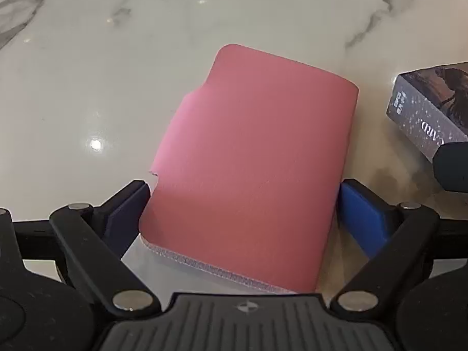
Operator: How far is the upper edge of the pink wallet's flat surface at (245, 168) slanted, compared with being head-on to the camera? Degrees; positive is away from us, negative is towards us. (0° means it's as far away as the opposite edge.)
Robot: 24
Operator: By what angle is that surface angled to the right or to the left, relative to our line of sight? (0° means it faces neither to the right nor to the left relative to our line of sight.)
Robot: 0°.
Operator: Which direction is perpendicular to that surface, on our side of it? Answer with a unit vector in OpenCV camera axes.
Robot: x=-0.02, y=-0.39, z=-0.92
